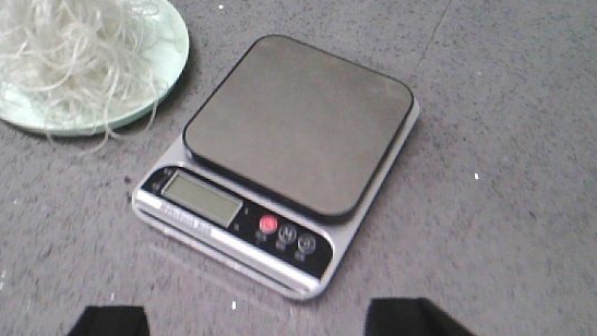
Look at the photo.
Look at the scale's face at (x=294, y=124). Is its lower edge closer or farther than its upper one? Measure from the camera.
closer
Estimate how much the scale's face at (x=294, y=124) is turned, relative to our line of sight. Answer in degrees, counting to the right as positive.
7
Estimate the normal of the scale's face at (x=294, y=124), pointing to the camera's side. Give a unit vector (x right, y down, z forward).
x=0.11, y=-0.58, z=-0.81
